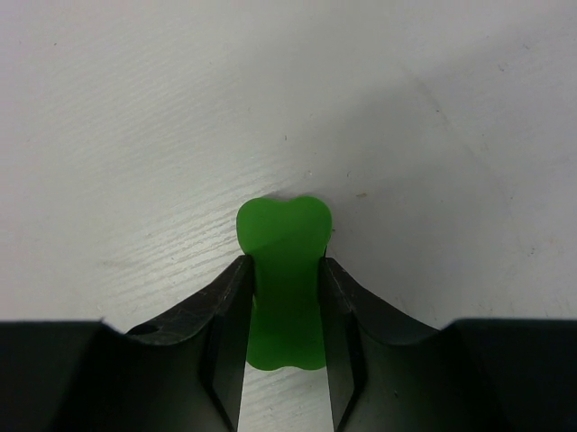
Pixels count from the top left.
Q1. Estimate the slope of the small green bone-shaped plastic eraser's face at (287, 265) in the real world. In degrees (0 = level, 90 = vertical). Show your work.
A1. Normal (right, down, forward): (0.02, 0.04, -1.00)
Up: (-0.08, 0.07, -0.99)
Result: 6°

